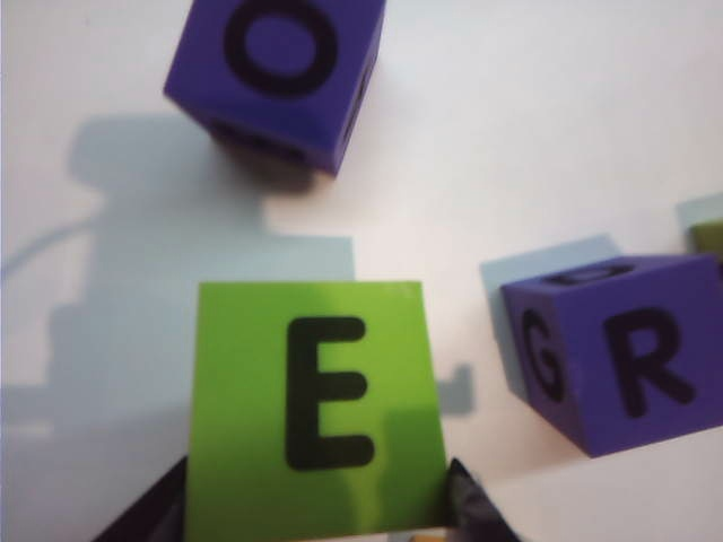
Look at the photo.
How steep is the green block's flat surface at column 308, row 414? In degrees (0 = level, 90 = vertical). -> 26°.
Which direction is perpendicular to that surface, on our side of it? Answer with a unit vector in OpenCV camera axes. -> (0.20, -0.38, -0.90)
